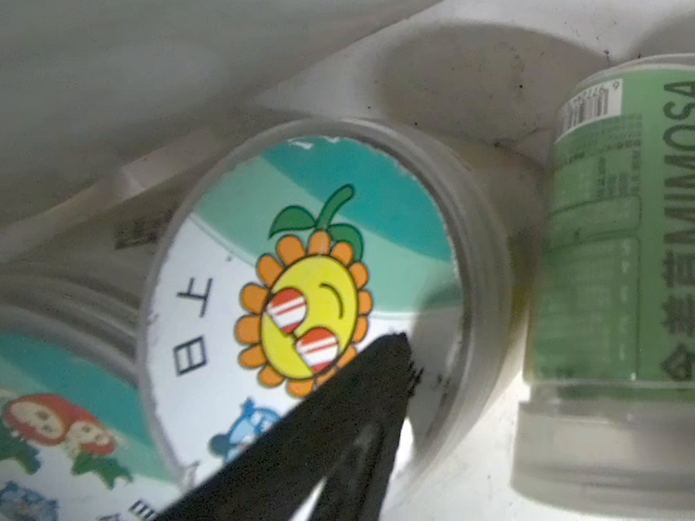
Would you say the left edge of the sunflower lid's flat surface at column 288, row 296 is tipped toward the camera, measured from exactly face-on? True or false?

False

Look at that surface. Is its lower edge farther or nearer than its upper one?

Farther

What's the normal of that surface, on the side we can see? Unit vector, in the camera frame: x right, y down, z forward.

(-0.59, 0.11, -0.80)

